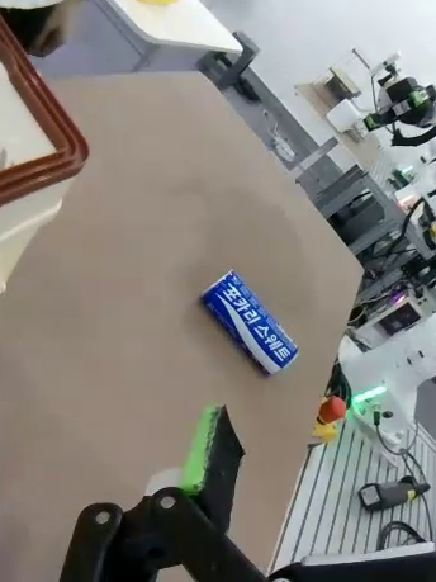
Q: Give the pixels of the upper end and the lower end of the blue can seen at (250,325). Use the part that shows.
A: (215,282) and (286,367)
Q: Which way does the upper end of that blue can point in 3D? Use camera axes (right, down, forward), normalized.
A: [-0.64, -0.77, -0.01]
